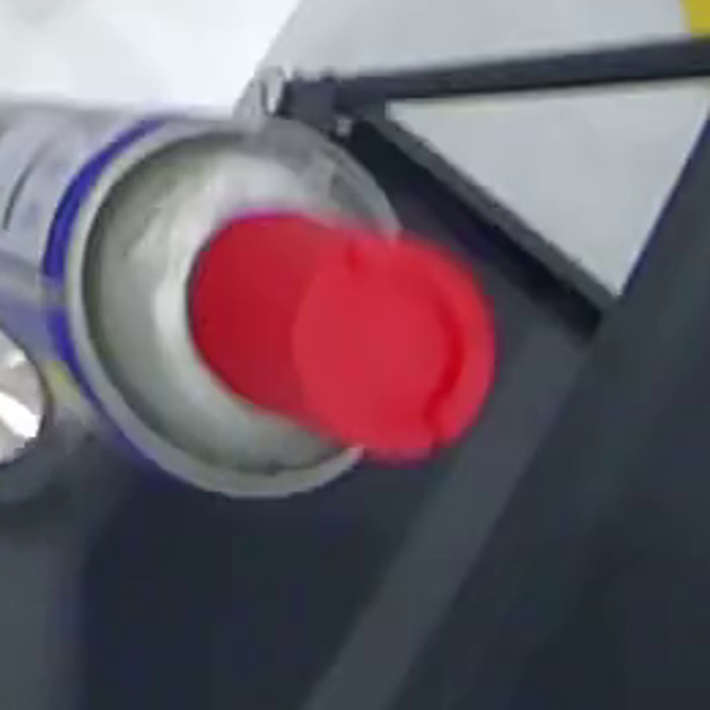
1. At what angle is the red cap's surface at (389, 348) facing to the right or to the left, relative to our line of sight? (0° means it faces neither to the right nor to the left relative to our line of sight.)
34 degrees to the right
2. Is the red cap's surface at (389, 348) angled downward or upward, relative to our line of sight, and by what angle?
11 degrees downward
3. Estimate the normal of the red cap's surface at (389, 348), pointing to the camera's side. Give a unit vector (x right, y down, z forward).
x=0.54, y=0.16, z=-0.83
